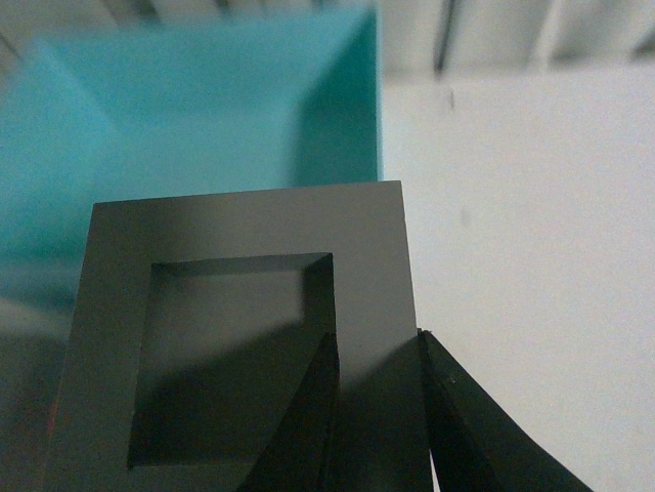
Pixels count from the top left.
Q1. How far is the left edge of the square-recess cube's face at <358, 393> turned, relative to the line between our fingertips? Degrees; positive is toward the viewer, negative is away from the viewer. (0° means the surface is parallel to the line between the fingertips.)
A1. -8

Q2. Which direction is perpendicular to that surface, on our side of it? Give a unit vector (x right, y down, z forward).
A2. x=-0.13, y=-0.38, z=-0.92

